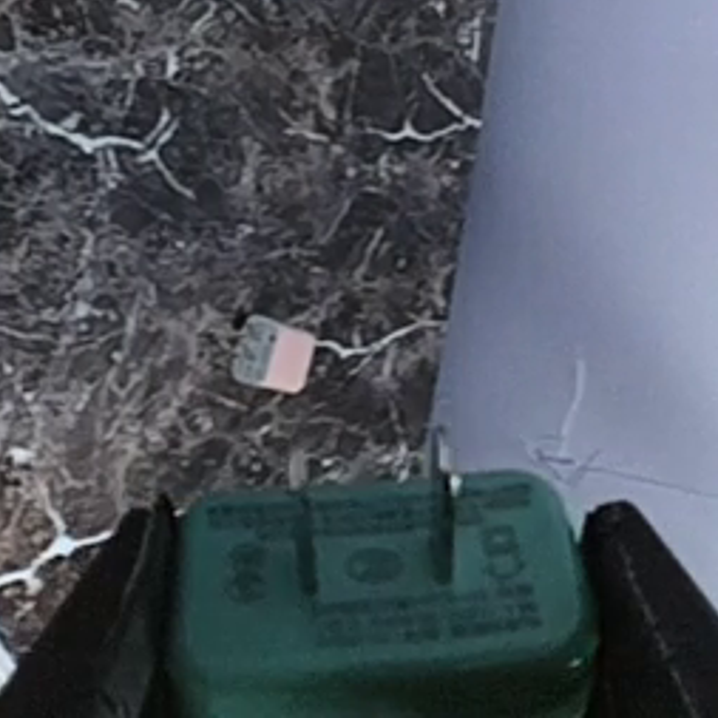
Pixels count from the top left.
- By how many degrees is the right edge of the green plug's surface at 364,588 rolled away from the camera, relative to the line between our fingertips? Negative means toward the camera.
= -2
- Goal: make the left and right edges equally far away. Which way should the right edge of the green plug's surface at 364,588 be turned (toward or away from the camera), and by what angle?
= turn it away from the camera by 4°
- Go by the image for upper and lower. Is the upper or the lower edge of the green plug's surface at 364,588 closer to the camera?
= lower
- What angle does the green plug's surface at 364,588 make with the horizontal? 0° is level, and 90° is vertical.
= 76°
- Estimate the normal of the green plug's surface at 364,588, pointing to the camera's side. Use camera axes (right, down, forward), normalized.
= x=-0.07, y=-0.52, z=-0.85
